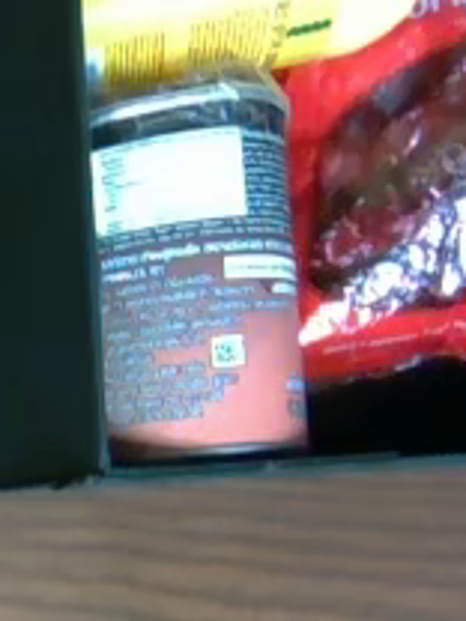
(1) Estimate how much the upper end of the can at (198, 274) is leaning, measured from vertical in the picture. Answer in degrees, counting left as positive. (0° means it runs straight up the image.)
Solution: 3
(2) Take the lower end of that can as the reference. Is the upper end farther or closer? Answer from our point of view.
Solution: Farther
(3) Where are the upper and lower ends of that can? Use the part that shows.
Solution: (188, 80) and (207, 457)
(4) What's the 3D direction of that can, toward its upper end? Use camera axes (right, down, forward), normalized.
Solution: x=-0.10, y=-0.98, z=0.15
